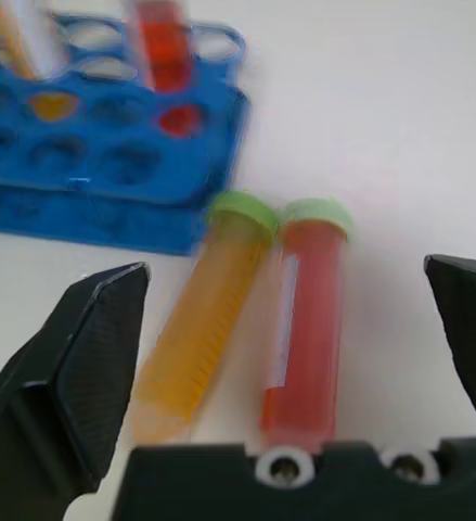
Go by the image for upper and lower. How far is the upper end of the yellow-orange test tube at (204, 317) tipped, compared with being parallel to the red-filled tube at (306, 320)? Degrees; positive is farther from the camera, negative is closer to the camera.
-5
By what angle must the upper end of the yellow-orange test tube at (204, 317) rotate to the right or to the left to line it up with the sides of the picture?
Turn it 24 degrees to the left.
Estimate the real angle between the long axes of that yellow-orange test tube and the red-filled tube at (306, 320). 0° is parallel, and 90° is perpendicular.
13 degrees.
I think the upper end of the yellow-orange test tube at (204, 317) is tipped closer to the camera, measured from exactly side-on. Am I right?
No.
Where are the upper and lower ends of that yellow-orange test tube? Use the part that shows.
(257, 198) and (146, 447)
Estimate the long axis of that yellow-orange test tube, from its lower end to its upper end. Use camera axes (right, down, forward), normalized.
x=0.35, y=-0.81, z=0.46
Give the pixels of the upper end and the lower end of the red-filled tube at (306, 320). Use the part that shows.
(313, 199) and (297, 449)
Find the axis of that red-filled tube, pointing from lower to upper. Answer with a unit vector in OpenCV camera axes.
x=0.14, y=-0.83, z=0.53
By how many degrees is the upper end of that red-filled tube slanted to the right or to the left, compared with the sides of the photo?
4 degrees to the right.
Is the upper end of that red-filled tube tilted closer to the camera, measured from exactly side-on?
No.
